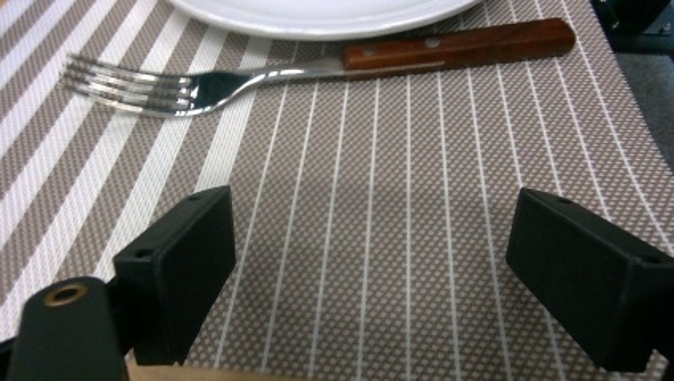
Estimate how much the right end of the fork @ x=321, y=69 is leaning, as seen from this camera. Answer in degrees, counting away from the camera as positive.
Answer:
-1
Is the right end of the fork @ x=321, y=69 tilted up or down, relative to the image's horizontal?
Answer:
Up
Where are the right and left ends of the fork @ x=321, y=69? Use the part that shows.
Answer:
x=575, y=31 and x=69, y=108
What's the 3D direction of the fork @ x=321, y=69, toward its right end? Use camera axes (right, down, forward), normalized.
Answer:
x=0.99, y=-0.15, z=-0.01
